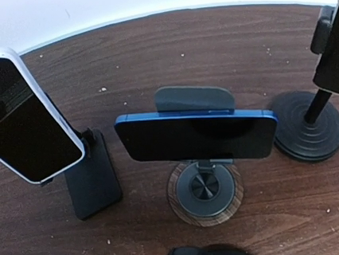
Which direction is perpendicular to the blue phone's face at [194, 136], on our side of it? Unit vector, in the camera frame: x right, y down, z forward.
x=-0.11, y=0.79, z=-0.60
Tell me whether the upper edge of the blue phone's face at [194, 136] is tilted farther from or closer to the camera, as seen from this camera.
closer to the camera
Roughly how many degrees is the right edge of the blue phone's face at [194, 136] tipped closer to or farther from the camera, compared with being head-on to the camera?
6 degrees closer to the camera
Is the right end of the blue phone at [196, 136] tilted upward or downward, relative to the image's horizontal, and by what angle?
1 degree upward
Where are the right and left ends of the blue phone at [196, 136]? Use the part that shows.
[276, 137] and [115, 139]
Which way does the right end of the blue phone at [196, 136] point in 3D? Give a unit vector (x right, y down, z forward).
x=0.98, y=-0.02, z=-0.20
